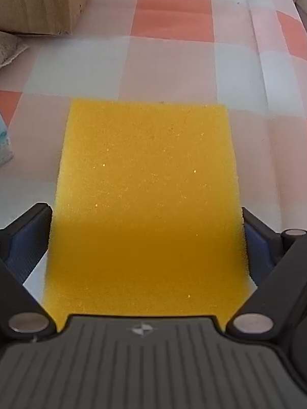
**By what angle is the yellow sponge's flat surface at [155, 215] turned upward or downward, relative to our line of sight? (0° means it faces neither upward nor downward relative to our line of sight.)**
Up by 21°.

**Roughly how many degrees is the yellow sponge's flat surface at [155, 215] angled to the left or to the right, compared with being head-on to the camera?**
Right by 4°.

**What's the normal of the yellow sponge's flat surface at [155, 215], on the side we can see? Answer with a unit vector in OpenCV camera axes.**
x=0.05, y=-0.38, z=-0.92

